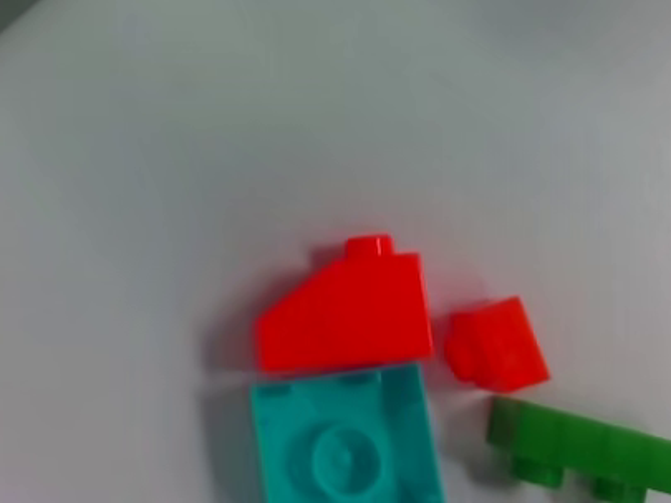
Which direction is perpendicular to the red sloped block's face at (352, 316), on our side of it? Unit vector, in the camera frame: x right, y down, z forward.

(0.12, -0.11, -0.99)

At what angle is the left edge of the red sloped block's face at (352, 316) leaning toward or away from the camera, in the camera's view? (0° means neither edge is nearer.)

toward by 8°

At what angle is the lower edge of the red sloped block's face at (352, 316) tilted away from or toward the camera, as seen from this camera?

toward by 3°

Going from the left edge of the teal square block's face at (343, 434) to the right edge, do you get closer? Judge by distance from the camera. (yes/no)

no

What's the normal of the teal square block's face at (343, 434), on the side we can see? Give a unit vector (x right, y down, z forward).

(0.16, -0.07, -0.98)

